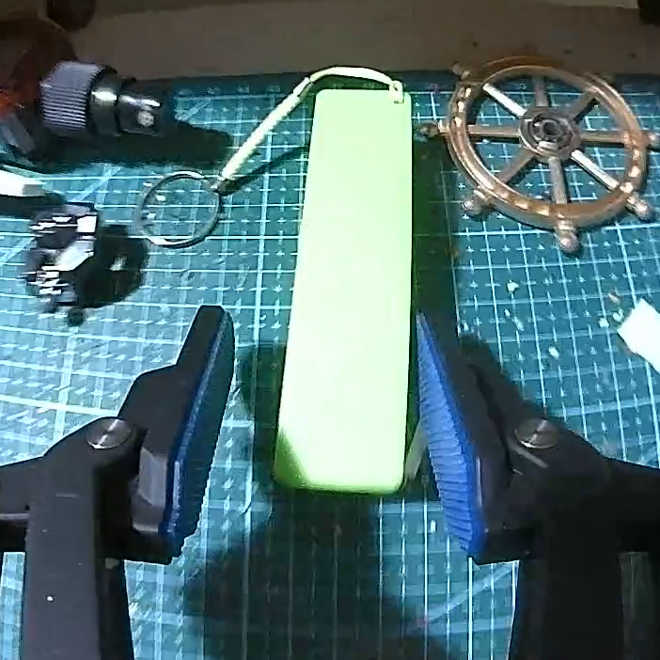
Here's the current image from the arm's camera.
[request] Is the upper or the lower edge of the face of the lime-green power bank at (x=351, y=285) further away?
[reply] upper
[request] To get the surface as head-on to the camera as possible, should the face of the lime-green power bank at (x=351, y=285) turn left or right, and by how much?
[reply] turn it right by 1°
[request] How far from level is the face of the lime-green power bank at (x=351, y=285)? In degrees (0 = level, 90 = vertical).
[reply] 3°
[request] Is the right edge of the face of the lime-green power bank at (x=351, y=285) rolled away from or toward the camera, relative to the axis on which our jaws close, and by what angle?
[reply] toward by 4°
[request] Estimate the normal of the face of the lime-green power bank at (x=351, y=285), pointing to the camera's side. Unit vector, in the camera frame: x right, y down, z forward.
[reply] (-0.04, -0.35, -0.93)
